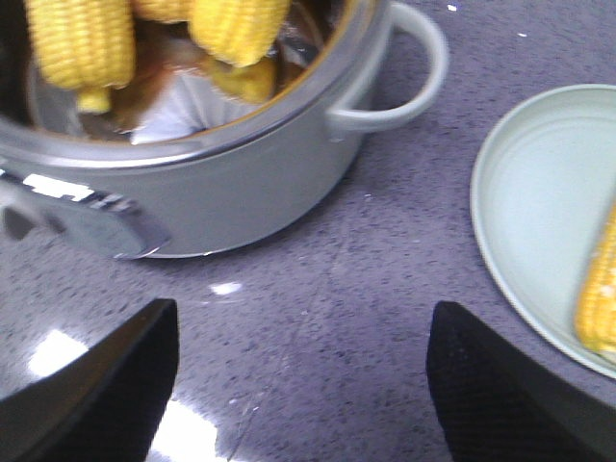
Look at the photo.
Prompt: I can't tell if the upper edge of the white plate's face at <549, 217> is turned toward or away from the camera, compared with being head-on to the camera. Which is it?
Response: away from the camera

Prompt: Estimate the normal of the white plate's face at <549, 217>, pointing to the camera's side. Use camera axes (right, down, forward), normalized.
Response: x=0.04, y=-0.31, z=-0.95

